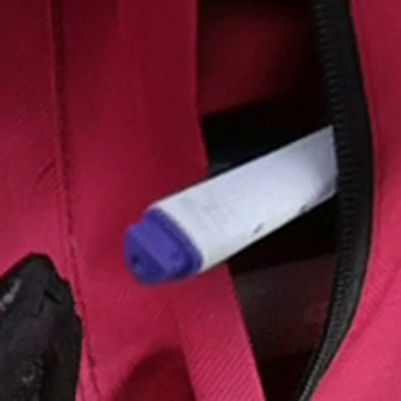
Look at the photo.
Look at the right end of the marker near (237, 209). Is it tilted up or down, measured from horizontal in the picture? Up.
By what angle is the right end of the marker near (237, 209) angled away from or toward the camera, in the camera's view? 36° away.
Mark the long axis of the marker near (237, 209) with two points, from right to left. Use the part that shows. (343, 147) and (129, 267)
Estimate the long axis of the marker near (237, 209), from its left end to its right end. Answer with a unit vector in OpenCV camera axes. (0.74, -0.40, 0.54)
